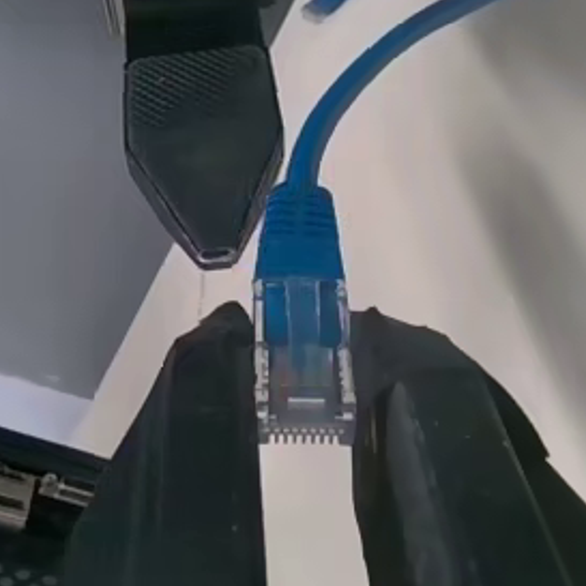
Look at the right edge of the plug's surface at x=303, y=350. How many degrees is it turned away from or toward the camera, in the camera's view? Away from the camera by 3°.
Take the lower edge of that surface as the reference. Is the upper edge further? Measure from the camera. Yes.
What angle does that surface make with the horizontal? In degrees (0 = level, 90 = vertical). 64°.
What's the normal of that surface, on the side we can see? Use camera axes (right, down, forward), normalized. x=0.04, y=-0.57, z=-0.82
